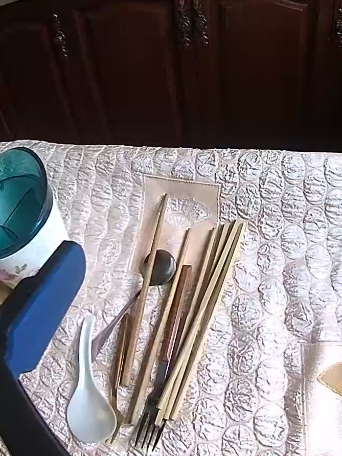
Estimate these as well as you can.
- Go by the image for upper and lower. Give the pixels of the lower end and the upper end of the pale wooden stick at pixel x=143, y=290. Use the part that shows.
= x=123, y=385 and x=167, y=193
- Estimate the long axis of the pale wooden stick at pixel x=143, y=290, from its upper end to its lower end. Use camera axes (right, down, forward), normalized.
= (-0.19, 0.84, -0.51)
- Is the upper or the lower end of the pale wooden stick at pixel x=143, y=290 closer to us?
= The lower end
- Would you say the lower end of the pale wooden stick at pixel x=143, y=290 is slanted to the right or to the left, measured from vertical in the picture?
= To the left
